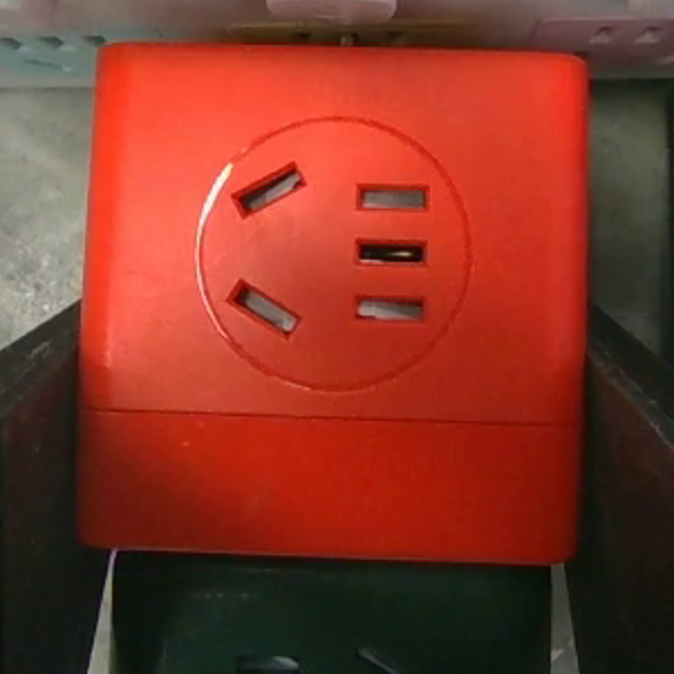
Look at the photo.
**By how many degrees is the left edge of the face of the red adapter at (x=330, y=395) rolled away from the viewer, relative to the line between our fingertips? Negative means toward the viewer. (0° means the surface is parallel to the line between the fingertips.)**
2

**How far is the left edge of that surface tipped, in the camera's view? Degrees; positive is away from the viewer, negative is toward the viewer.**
5

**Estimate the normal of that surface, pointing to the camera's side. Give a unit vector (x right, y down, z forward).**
(-0.08, 0.07, -0.99)

